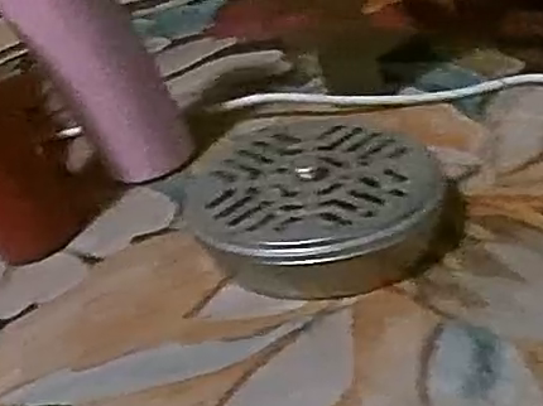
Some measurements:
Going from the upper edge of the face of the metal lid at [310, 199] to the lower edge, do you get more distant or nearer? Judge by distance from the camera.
nearer
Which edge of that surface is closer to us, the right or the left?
right
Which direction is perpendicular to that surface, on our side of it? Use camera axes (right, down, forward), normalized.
(-0.25, -0.80, -0.54)
